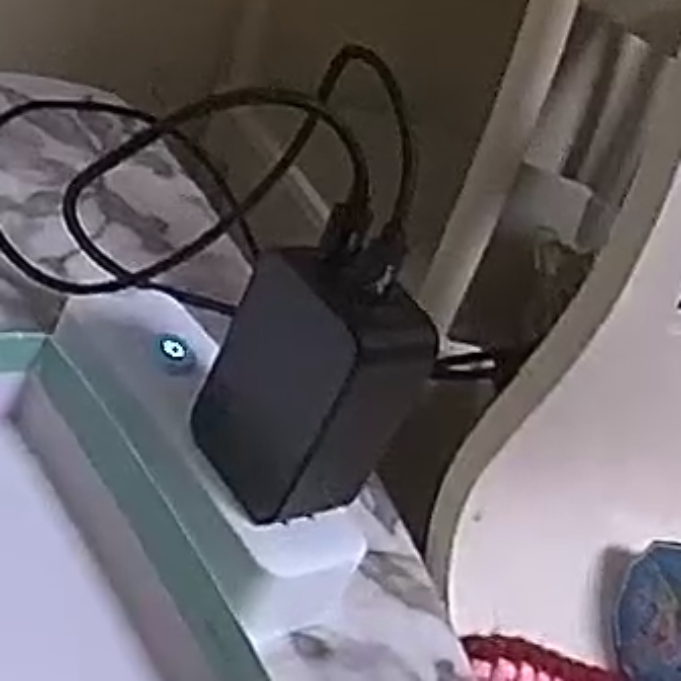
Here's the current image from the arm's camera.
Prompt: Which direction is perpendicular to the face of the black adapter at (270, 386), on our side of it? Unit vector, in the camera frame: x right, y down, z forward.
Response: x=-0.62, y=0.11, z=-0.77

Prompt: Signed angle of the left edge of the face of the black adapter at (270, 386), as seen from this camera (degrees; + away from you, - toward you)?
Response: 43

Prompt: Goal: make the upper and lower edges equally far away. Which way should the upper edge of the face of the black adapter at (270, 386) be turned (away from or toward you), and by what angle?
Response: turn it 10° away from me

